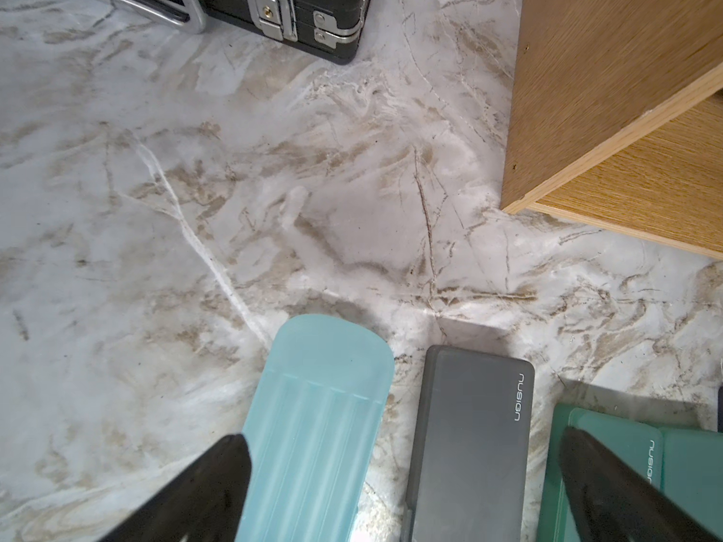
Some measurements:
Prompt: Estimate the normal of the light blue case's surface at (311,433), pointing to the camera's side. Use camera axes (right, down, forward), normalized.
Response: x=0.04, y=-0.04, z=-1.00

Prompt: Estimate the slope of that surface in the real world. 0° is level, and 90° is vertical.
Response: 5 degrees

